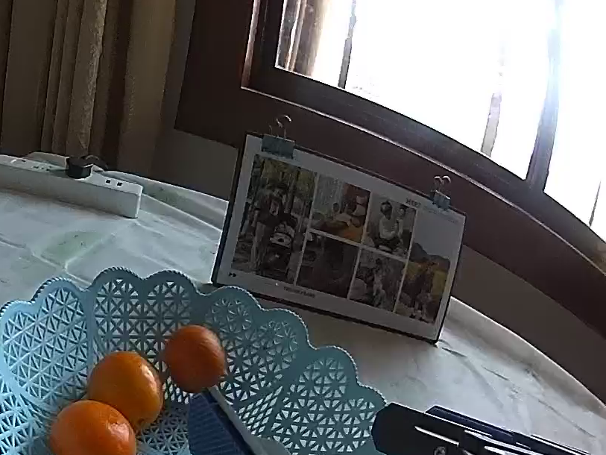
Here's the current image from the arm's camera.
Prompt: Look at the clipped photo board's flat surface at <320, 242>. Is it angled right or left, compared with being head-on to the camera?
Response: Right.

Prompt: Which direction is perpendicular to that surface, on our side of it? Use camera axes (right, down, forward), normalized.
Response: (0.38, 0.06, -0.92)

